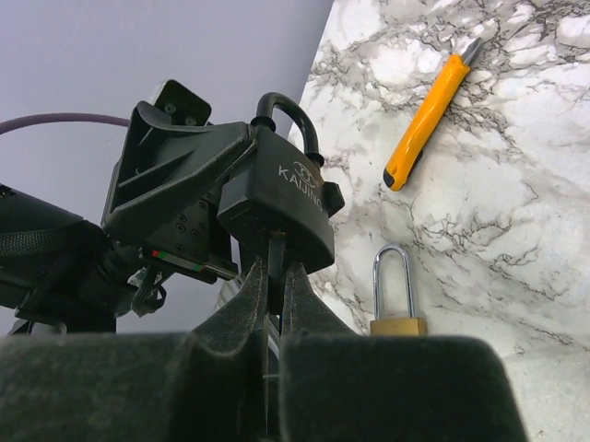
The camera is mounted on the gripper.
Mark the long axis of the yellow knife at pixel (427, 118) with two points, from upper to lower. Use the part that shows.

(474, 36) and (387, 187)

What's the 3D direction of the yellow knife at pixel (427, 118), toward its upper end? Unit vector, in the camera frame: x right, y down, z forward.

[0.43, -0.85, -0.30]

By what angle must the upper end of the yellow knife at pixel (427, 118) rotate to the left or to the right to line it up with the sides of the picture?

Turn it 30 deg to the left

